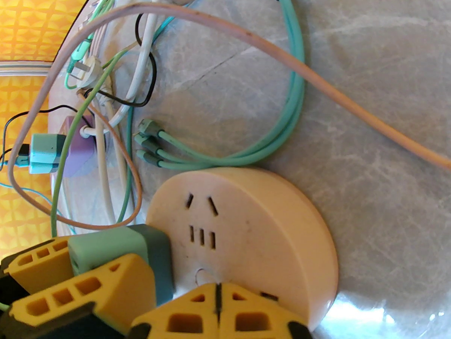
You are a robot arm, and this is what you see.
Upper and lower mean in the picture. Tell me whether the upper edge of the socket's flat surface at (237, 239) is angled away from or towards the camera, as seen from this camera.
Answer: towards
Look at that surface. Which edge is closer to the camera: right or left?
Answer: right
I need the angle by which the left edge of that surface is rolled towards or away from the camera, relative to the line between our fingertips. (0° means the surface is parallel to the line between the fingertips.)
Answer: 42 degrees away
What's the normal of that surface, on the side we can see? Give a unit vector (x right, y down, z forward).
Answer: [-0.64, 0.07, -0.77]
